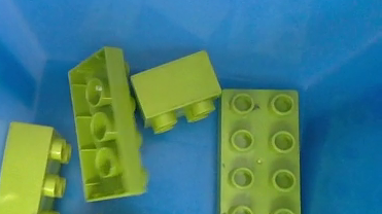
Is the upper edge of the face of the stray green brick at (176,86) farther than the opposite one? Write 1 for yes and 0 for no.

1

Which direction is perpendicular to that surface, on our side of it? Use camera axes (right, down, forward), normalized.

x=0.11, y=-0.19, z=-0.98

